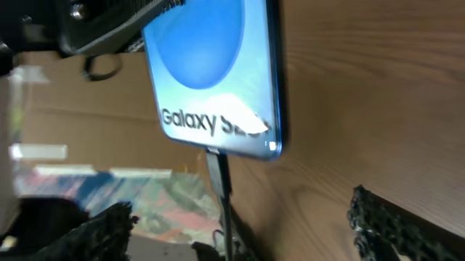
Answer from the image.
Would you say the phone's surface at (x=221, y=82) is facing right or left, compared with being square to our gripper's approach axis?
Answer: left
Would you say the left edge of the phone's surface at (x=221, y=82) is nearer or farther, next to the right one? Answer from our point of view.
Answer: farther
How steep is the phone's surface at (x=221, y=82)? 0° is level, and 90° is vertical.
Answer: 34 degrees
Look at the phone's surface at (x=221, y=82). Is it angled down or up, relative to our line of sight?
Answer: down
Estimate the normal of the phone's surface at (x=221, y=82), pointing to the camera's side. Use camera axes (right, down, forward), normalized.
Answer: (-0.62, 0.30, -0.73)
